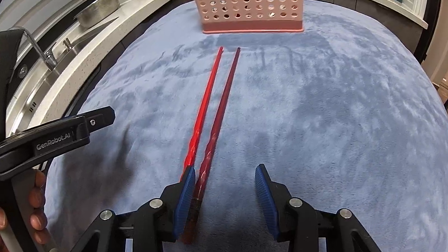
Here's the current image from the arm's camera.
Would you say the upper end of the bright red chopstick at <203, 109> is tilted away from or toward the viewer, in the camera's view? away from the viewer
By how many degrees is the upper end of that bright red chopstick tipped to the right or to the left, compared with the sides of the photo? 15 deg to the right
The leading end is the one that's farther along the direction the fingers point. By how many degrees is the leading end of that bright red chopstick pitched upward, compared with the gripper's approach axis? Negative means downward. 44
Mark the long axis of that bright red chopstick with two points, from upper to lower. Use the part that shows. <221, 46> and <186, 172>
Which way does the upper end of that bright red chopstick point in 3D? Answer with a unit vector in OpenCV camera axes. [0.15, -0.84, 0.52]
